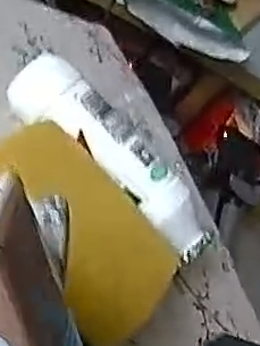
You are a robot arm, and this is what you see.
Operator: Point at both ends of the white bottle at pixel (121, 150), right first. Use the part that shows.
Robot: (210, 242) and (26, 64)
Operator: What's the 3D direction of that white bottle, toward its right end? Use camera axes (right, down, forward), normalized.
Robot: (0.71, 0.70, 0.05)
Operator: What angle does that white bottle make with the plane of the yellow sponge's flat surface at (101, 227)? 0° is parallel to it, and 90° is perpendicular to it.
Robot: 1 degree
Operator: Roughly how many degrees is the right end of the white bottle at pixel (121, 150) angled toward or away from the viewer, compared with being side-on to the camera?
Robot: away from the viewer by 1 degree
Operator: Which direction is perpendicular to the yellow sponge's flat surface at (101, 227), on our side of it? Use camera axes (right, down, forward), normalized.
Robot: (0.63, -0.56, -0.54)
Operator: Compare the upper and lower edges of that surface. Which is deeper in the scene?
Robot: the upper edge
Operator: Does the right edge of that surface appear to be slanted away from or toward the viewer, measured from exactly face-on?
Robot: away from the viewer
